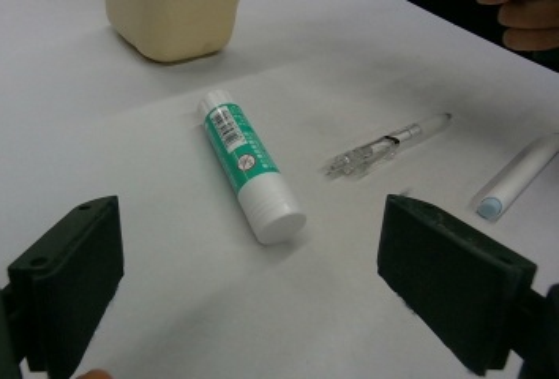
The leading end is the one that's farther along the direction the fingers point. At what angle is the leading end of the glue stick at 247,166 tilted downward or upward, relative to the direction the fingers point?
36 degrees up.
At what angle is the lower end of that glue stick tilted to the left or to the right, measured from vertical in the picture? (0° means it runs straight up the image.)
29 degrees right.
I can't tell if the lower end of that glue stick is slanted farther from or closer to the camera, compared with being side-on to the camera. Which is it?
Closer.
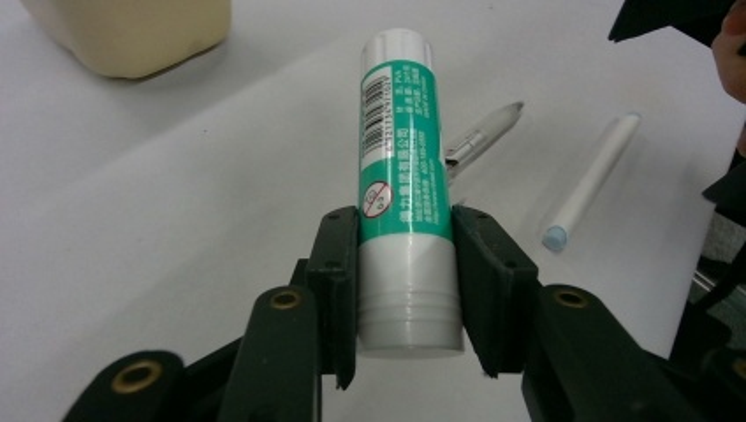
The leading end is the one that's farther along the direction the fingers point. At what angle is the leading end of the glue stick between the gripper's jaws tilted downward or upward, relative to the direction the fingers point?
48 degrees up.
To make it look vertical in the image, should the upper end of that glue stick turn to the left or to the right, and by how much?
Turn it 3 degrees right.
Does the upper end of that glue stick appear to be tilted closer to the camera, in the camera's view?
No.
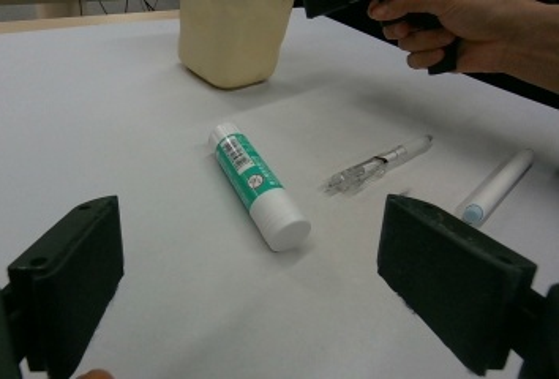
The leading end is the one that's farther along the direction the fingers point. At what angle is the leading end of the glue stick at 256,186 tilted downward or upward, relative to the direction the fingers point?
29 degrees up.
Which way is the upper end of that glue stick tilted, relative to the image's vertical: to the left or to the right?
Left.
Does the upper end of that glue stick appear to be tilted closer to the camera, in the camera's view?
No.
